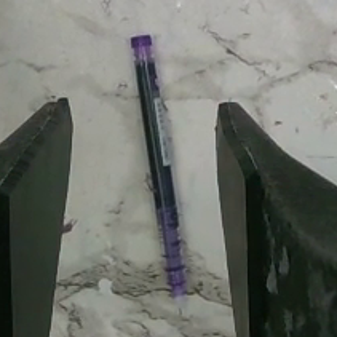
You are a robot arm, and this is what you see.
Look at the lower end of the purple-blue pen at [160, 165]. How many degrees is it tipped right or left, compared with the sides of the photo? right by 8 deg
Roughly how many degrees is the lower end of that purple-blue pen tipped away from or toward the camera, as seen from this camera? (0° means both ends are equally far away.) away by 7 deg
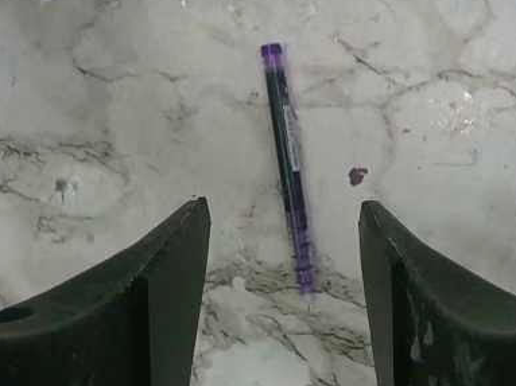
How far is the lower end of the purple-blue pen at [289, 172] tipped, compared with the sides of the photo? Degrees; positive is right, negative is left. 8
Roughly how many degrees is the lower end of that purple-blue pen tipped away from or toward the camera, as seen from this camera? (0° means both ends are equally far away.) away by 6 deg
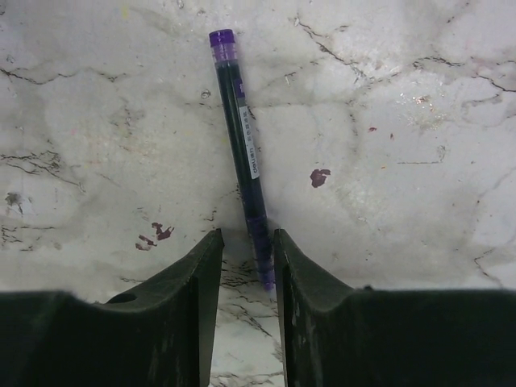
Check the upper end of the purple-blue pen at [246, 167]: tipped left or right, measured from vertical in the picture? left
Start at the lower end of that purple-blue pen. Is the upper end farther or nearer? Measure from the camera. nearer
